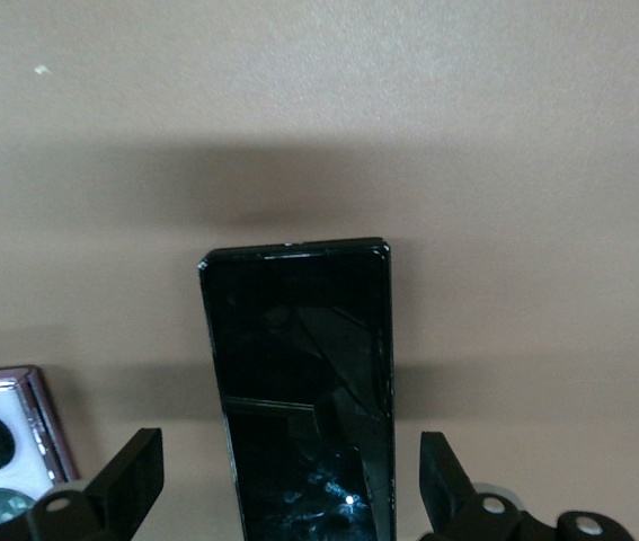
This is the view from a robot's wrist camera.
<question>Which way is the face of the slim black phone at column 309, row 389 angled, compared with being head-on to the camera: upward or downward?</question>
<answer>downward</answer>
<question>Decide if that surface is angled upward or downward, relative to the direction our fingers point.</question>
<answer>downward</answer>
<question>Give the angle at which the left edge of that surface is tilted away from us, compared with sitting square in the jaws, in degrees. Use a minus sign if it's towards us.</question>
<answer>-1</answer>
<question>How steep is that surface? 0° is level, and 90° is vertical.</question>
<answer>2°</answer>
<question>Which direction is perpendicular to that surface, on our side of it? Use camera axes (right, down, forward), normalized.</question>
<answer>(0.02, 0.30, -0.95)</answer>
